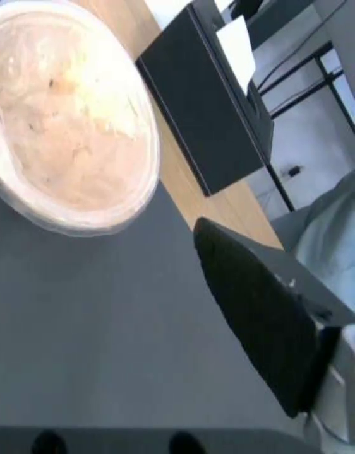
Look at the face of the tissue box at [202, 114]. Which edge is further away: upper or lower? The lower edge
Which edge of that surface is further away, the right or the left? The left edge
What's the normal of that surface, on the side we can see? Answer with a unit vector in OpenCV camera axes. [-0.24, 0.52, -0.82]
